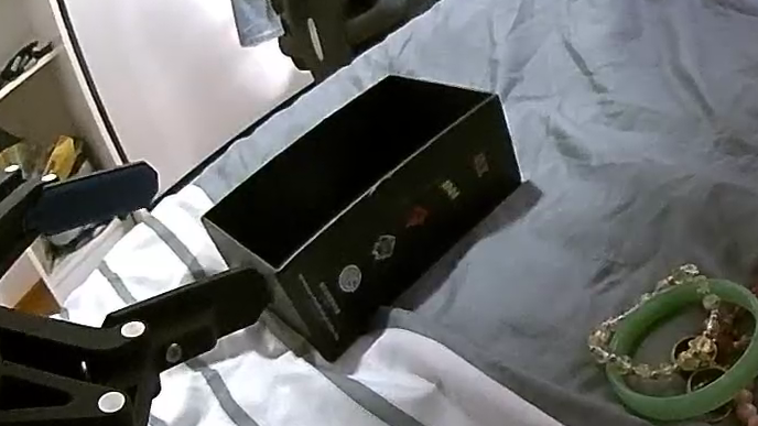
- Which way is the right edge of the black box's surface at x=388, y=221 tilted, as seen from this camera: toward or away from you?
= away from me
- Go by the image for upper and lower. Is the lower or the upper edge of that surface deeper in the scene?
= the lower edge
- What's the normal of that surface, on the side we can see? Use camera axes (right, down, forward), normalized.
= [0.55, 0.19, -0.81]
